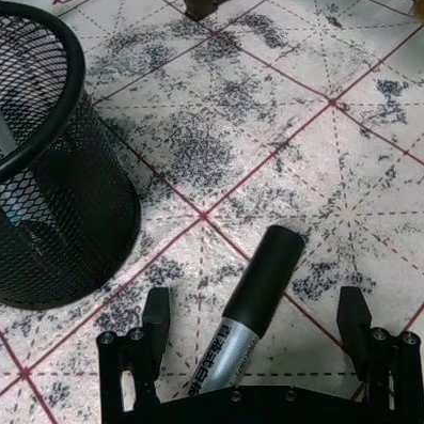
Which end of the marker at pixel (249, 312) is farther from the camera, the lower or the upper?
the upper end
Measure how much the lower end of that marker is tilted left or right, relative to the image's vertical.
27° left
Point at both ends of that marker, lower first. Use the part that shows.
(202, 404) and (290, 230)
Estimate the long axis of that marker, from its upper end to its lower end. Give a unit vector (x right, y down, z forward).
[-0.49, 0.80, -0.34]
